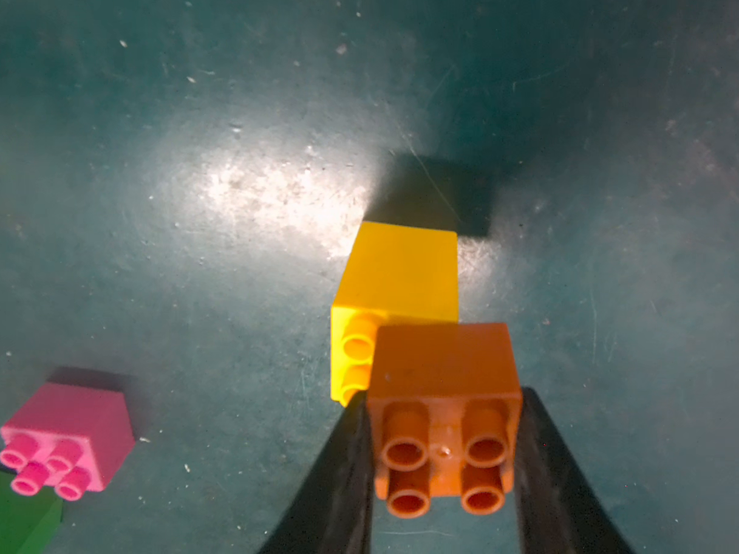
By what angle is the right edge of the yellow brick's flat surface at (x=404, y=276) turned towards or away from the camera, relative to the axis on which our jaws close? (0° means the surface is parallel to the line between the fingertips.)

7 deg away from the camera.

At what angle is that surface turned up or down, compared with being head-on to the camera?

53 deg up.

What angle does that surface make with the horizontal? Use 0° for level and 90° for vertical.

90 deg.

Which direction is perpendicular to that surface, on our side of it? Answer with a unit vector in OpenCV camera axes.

[0.05, -0.79, -0.61]

